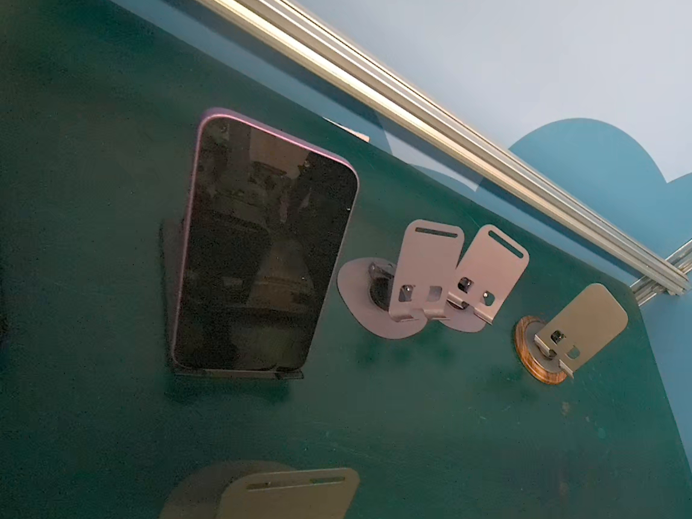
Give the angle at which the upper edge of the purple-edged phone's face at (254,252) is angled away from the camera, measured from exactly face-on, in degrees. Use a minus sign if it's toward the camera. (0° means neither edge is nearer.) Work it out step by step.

Normal (right, down, forward): (0.18, 0.49, -0.85)
Result: -29

